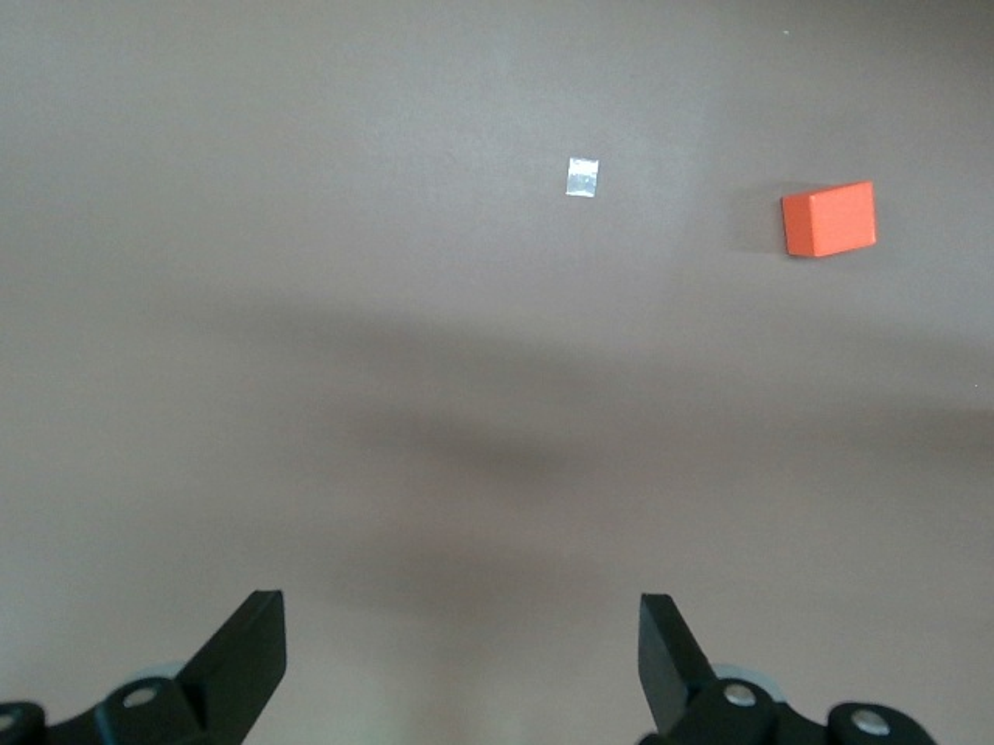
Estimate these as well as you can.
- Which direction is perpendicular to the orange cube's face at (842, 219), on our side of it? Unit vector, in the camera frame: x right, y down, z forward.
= x=0.02, y=0.22, z=-0.98
